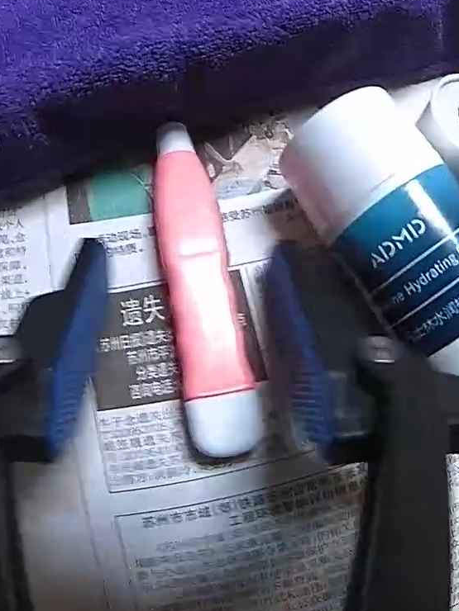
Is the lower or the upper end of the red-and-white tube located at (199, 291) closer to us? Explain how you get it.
Ends: upper (171, 123); lower (229, 457)
Axis, lower to upper (right, down, forward): [-0.19, -0.96, 0.22]
Result: Lower
